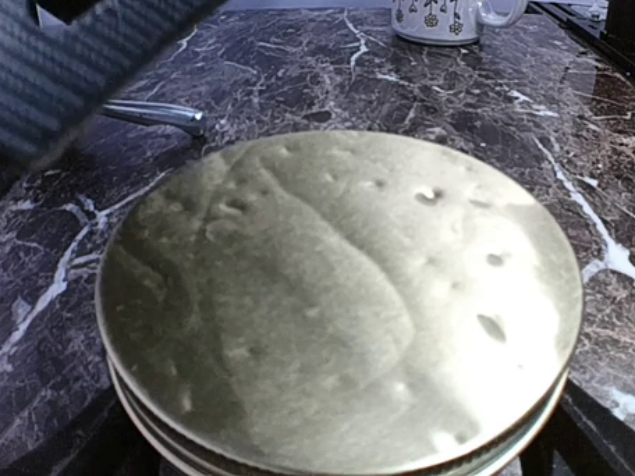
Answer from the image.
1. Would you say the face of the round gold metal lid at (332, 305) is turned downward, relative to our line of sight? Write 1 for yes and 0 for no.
0
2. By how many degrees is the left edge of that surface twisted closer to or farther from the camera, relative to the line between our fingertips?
Closer by 1°
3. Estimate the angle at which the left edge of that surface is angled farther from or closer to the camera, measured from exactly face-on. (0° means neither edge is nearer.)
0°
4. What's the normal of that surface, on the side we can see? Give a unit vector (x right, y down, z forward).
(-0.01, -0.77, -0.64)
